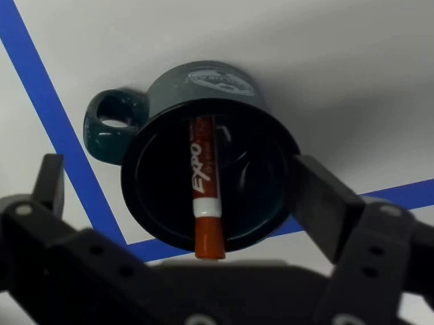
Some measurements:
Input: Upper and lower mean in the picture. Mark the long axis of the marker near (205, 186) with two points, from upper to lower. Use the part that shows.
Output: (200, 117) and (210, 260)
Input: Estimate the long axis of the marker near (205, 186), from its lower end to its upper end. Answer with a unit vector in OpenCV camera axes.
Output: [-0.06, -0.95, 0.32]
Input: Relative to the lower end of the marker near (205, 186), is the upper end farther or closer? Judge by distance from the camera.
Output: farther
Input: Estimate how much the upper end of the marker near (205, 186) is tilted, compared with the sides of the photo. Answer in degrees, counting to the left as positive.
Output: 4
